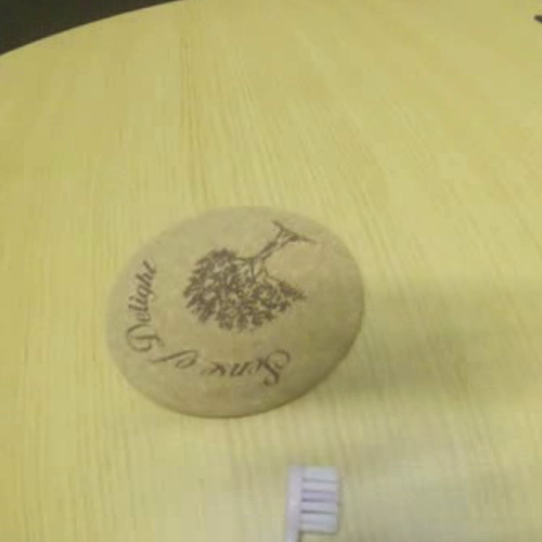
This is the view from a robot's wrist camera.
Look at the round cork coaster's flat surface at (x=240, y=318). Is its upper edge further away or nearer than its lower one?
Further away.
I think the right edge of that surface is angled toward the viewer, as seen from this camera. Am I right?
Yes.
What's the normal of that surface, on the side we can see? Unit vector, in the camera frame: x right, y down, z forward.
x=-0.13, y=-0.58, z=-0.80
